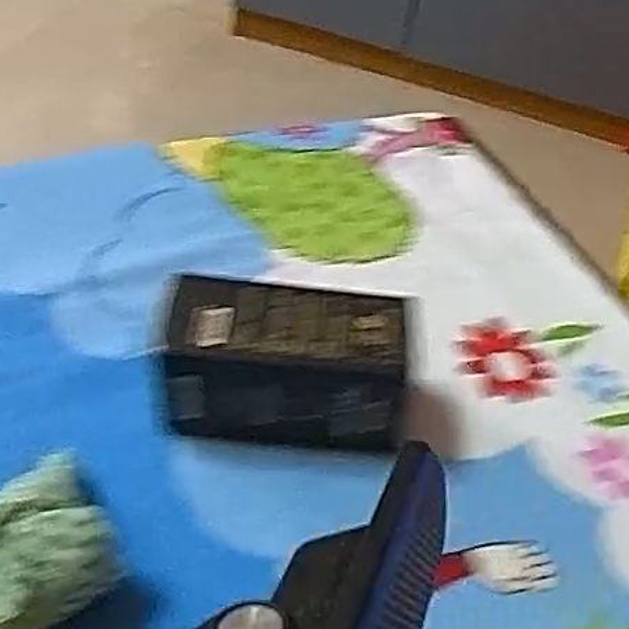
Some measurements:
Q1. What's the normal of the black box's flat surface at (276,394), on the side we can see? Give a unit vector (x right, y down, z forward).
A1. x=-0.05, y=0.63, z=-0.77

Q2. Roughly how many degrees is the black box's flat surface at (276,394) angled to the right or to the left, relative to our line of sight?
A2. 6 degrees to the left

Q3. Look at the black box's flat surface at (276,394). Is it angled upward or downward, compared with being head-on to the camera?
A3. downward

